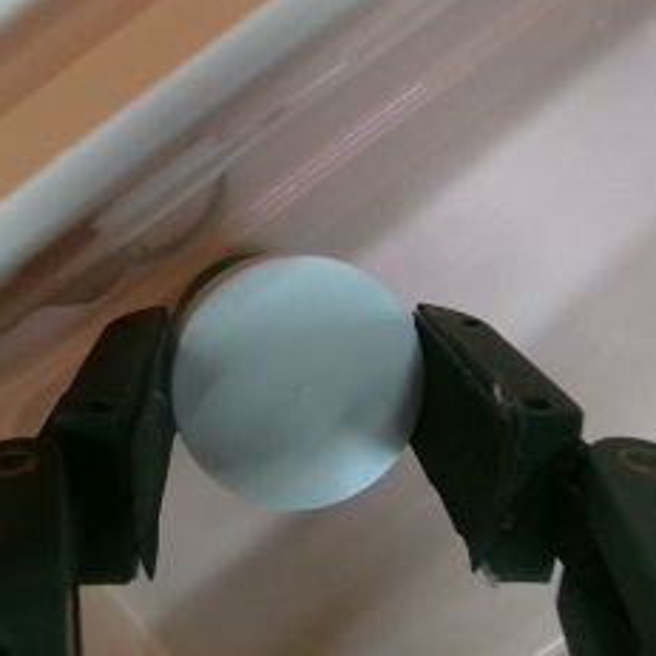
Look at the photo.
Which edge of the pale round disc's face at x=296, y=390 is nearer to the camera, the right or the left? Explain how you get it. Normal (right, down, forward): [0.24, 0.12, -0.96]
Result: the left edge
